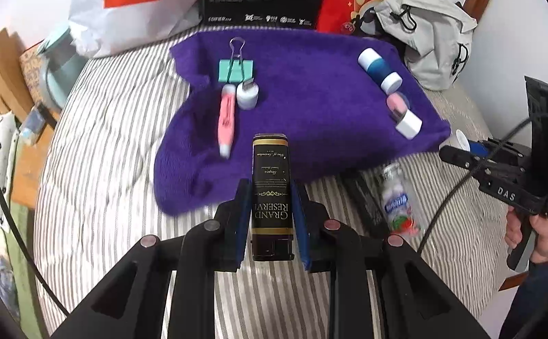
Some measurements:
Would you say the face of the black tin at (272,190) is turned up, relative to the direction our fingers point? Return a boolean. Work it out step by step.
Normal (right, down, forward): [0.08, -0.34, -0.94]
Fingers: [-0.02, -0.43, 0.90]
Result: true
